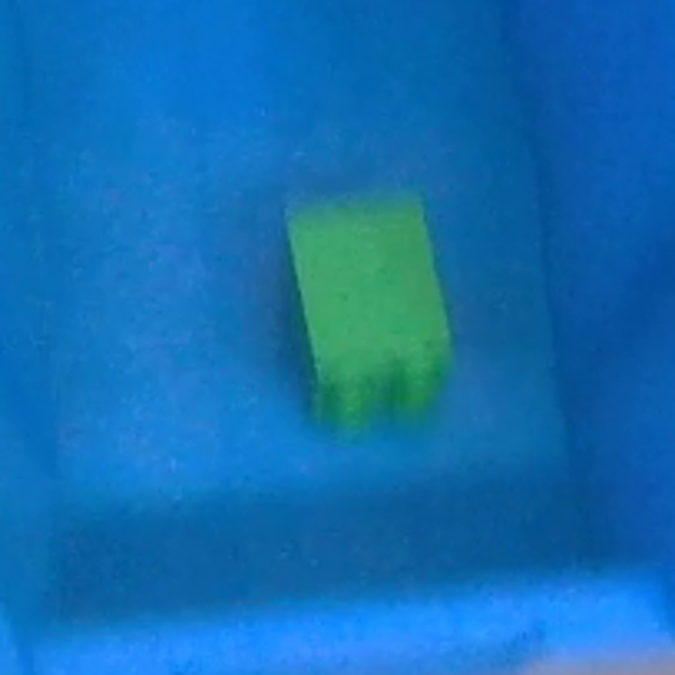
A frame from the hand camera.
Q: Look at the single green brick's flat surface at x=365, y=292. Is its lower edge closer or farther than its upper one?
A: Closer.
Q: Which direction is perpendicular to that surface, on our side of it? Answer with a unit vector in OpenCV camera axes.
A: (0.03, -0.39, -0.92)
